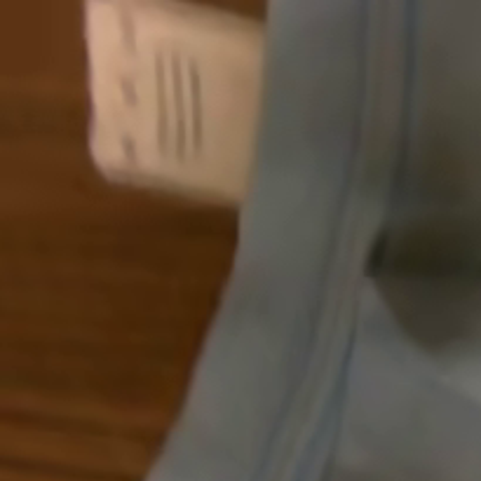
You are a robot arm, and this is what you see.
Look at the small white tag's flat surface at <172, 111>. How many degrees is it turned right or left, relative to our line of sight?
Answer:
left by 25°
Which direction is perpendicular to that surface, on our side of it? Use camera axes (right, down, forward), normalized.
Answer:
x=-0.37, y=0.19, z=-0.91
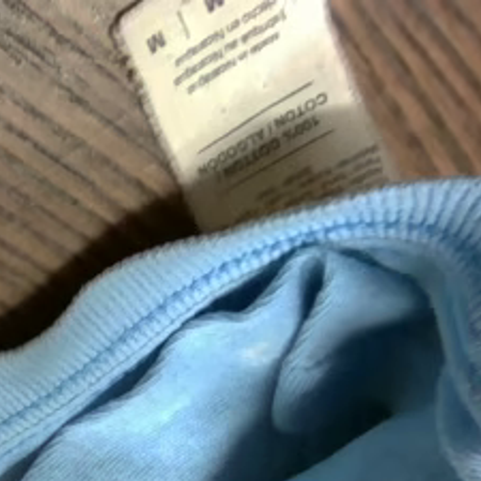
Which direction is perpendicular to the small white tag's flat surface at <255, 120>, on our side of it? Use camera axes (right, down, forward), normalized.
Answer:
x=0.45, y=0.39, z=-0.81
